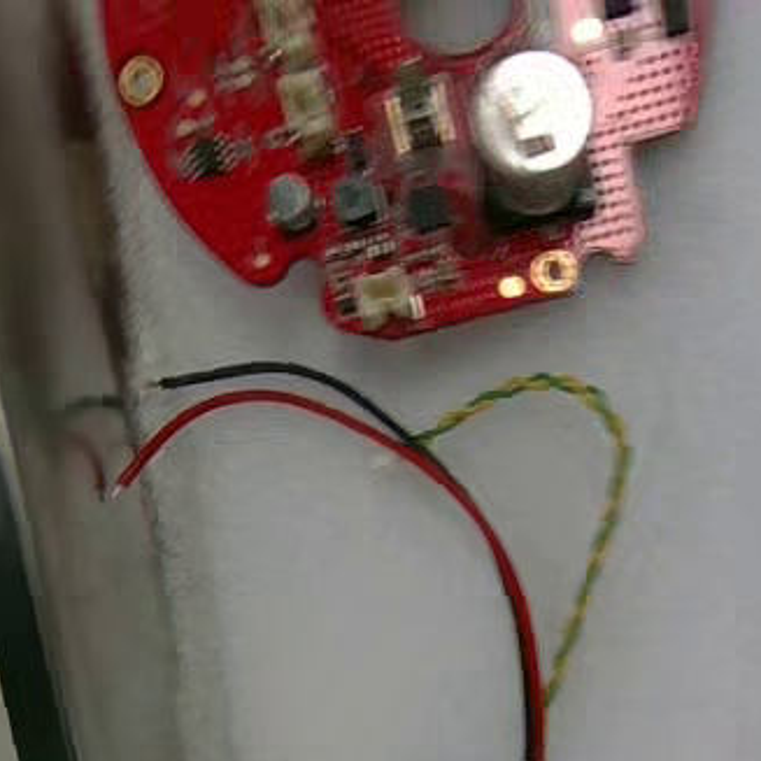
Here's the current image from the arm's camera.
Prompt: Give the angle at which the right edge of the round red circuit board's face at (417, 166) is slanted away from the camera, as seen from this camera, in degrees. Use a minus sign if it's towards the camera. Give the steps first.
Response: Normal (right, down, forward): x=-0.17, y=-0.17, z=-0.97
Result: -8

